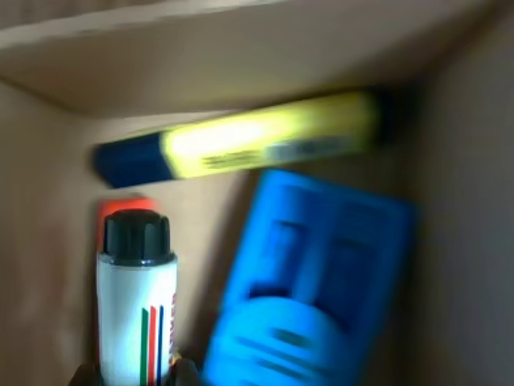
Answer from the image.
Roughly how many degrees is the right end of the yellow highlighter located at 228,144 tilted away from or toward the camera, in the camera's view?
toward the camera by 8 degrees

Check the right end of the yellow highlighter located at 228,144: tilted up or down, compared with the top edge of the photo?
up

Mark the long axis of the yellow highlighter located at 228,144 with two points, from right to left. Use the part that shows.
383,115 and 95,169

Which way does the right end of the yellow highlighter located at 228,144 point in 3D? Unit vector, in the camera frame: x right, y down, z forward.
[0.99, -0.13, -0.08]

